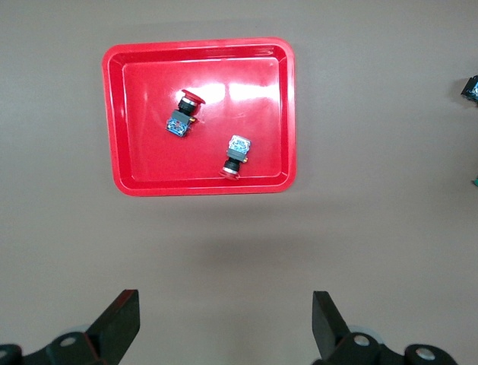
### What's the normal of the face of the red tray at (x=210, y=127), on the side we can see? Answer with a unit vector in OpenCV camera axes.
x=-0.05, y=0.15, z=-0.99

